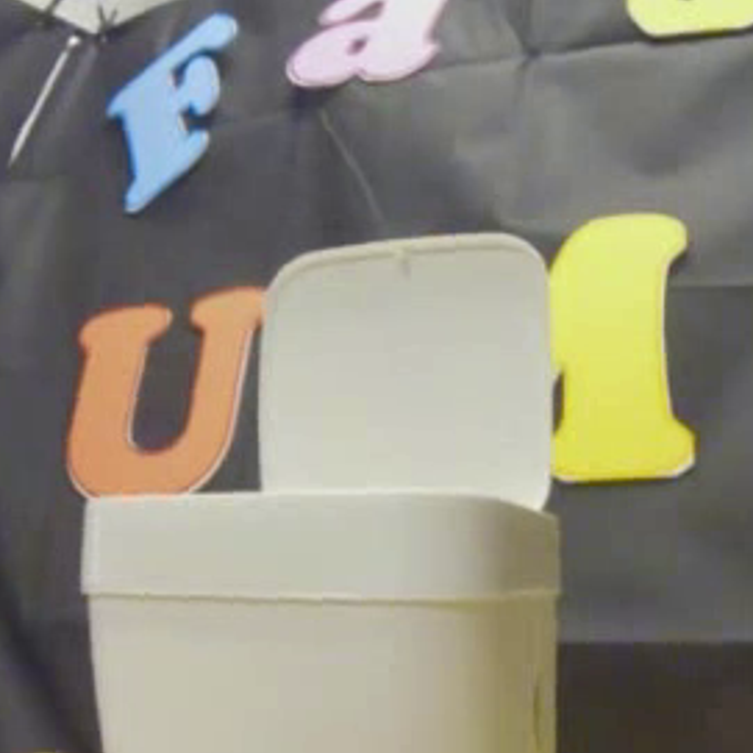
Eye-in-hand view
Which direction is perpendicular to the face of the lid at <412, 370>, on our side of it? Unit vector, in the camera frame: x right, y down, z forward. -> x=-0.39, y=-0.13, z=-0.91
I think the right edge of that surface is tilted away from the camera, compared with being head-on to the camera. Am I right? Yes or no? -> No.
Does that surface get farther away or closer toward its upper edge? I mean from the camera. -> Farther away.
